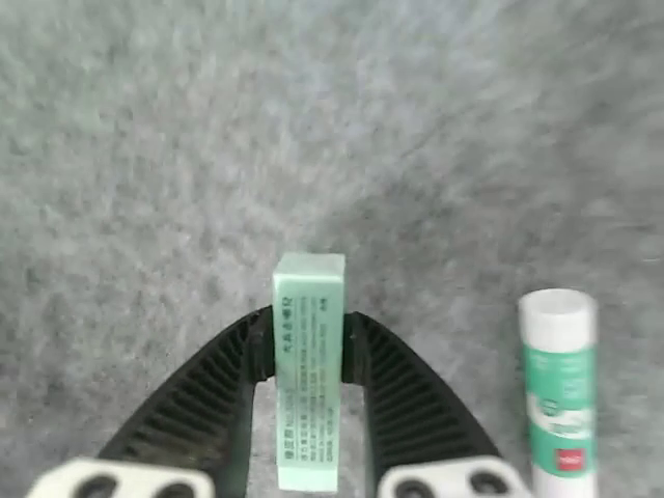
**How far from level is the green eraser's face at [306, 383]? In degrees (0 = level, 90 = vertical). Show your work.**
Normal (right, down, forward): x=-0.05, y=0.32, z=-0.95
Up: x=0.02, y=0.29, z=-0.96
Result: 4°

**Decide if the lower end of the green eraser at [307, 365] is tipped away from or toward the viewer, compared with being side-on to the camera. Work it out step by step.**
Ends: lower [310, 493]; upper [304, 252]
Axis, upper to lower (right, down, forward): x=0.00, y=0.95, z=0.31
Result: away from the viewer

